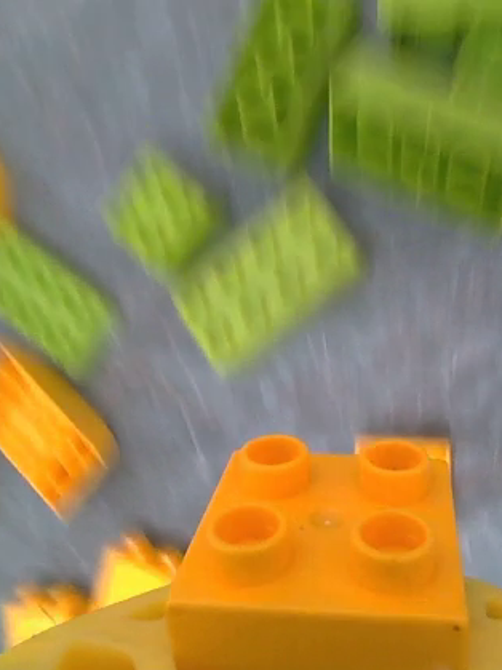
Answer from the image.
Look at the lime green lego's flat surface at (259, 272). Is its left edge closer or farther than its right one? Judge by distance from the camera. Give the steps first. Normal (right, down, forward): [-0.39, -0.01, -0.92]
Result: farther
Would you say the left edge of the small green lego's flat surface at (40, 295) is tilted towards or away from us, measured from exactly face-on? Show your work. Normal (right, down, forward): [-0.38, -0.03, -0.92]
Result: away from us
